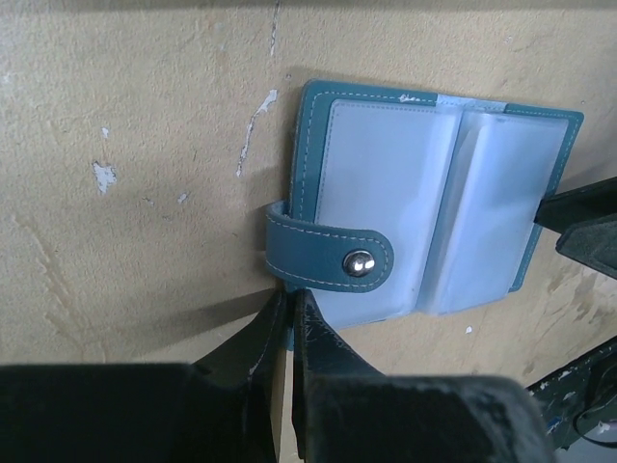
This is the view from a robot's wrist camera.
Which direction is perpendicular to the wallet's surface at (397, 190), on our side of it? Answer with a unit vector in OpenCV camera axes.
(0.41, 0.39, -0.83)
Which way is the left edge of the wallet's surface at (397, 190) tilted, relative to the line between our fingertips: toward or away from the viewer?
Toward.
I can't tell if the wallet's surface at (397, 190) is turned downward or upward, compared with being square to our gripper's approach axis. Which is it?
Up.
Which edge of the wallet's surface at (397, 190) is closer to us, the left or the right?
Left.
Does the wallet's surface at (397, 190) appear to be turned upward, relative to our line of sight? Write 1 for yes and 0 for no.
0
